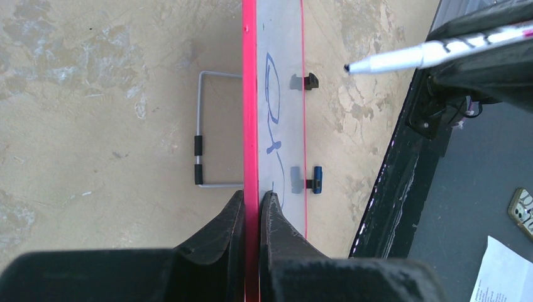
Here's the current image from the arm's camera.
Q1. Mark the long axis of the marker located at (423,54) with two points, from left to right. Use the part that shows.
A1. (344,71) and (532,30)

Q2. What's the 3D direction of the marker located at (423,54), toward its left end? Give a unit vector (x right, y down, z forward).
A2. [-0.93, 0.14, 0.33]

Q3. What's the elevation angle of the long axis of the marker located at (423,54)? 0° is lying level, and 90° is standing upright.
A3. 40°

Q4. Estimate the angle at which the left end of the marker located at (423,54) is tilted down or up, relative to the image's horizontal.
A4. down by 12°

